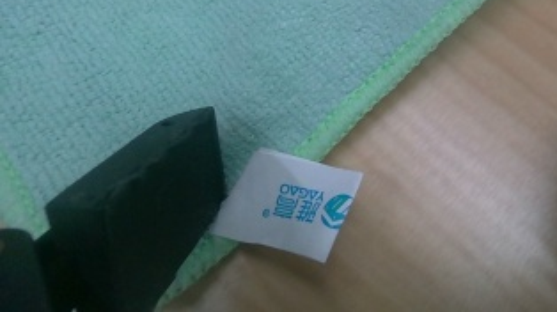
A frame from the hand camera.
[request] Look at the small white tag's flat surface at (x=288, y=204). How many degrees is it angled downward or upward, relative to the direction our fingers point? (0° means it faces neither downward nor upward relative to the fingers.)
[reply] 35° up
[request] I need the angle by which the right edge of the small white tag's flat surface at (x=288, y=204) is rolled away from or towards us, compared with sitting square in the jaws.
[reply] 0°
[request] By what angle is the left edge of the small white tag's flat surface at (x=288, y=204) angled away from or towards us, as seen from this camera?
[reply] 12° away
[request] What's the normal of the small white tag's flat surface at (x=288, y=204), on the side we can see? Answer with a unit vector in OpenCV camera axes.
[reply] x=-0.23, y=-0.16, z=-0.96
